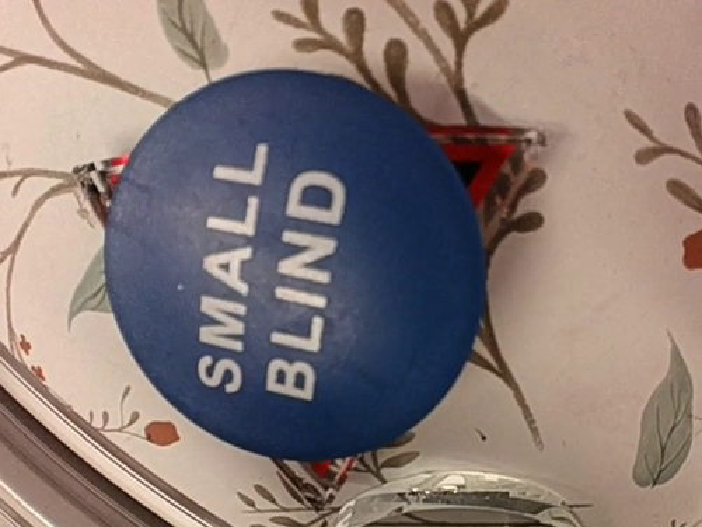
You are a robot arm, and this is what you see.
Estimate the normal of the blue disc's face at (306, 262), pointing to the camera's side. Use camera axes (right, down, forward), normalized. [-0.17, 0.21, -0.96]
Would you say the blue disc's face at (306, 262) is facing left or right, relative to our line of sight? left
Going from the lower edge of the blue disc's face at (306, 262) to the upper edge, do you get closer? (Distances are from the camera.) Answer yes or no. yes
